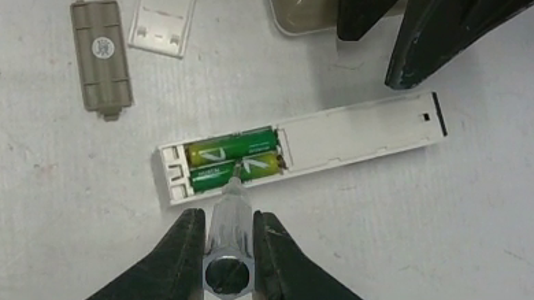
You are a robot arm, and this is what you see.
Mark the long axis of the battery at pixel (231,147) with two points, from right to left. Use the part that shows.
(276,137) and (187,157)
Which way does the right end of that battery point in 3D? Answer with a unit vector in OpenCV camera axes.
[0.93, -0.21, 0.31]
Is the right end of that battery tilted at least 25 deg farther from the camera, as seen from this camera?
No
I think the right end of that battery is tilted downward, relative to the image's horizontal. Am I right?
No
